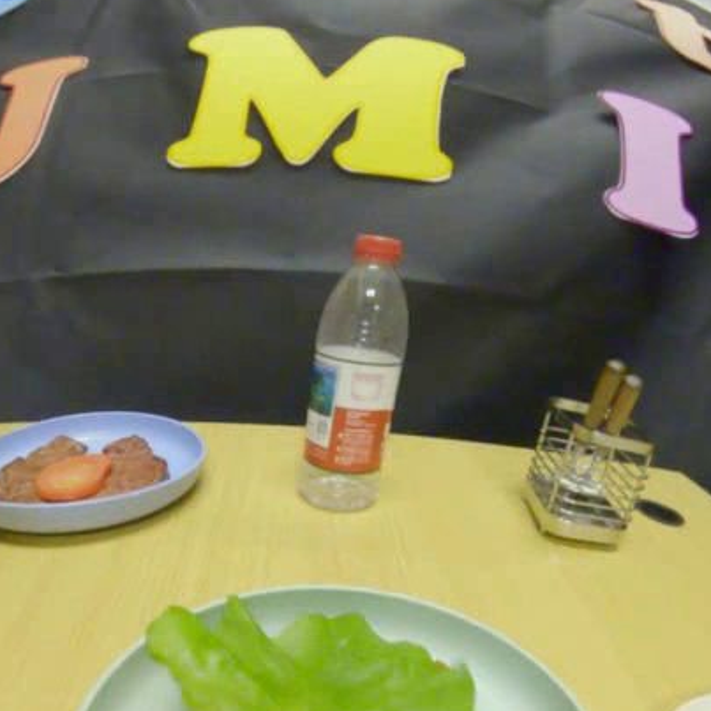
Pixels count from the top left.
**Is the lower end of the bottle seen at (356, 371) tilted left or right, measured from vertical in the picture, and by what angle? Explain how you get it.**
Ends: lower (335, 510); upper (378, 236)
Result: left by 9 degrees

